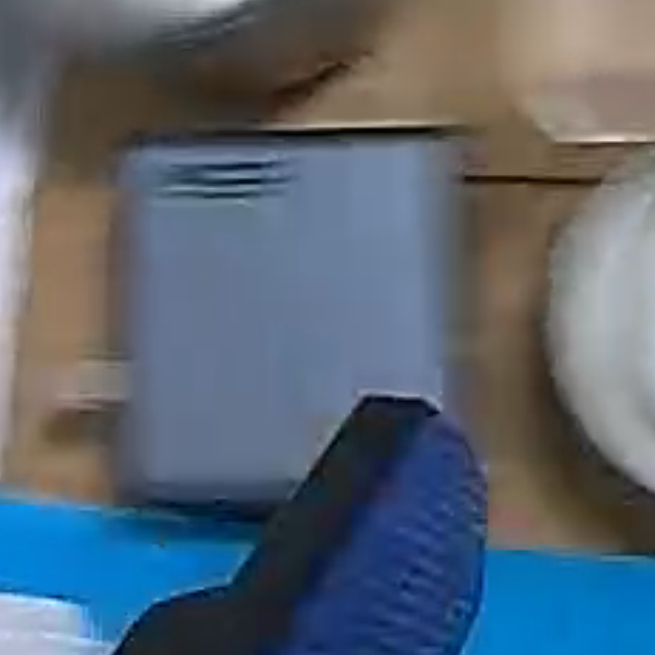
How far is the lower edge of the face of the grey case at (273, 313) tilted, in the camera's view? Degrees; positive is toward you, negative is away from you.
8
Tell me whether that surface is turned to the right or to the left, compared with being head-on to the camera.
To the left.
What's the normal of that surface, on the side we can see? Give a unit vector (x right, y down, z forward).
(-0.25, -0.12, -0.96)
